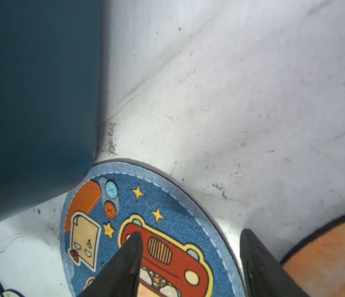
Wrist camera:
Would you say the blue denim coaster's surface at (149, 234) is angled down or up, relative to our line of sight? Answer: down
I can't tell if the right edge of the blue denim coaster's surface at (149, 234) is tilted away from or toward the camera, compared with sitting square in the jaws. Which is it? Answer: toward
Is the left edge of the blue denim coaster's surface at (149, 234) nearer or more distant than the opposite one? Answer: more distant
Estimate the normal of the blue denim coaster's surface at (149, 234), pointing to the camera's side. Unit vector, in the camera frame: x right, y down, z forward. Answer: x=-0.48, y=0.12, z=-0.87
